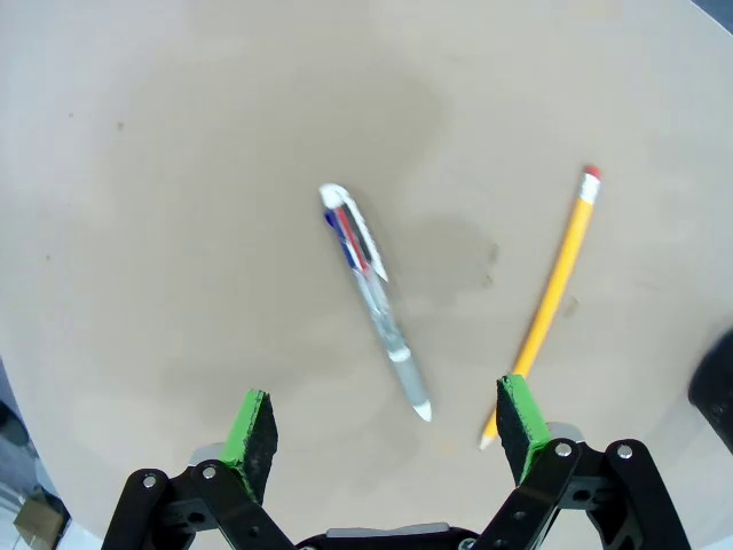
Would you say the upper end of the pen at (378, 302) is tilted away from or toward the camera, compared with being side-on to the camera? Toward
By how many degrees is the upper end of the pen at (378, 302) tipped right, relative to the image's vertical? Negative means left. -21
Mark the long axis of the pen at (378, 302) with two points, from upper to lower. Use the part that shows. (332, 181) and (424, 423)
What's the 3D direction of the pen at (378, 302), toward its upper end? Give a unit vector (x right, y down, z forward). x=-0.33, y=-0.87, z=-0.37
